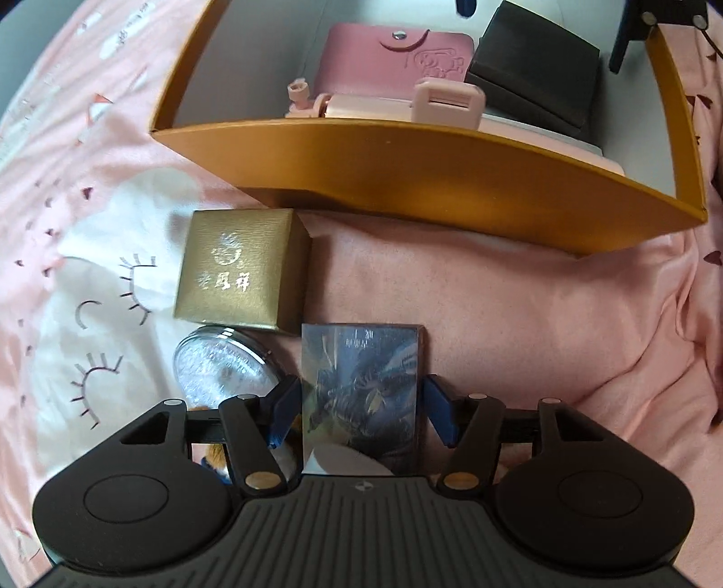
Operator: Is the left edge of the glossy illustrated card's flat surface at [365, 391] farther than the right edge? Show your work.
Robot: Normal (right, down, forward): x=-0.18, y=-0.10, z=-0.98
Result: Yes.
